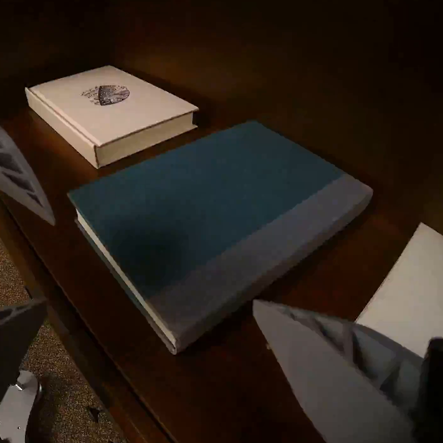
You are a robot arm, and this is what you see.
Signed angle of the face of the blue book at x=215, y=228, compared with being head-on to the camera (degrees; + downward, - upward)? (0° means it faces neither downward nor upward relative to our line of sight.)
-43
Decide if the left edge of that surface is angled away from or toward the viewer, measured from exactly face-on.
Toward
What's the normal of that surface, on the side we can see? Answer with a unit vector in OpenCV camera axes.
x=0.13, y=-0.69, z=-0.71
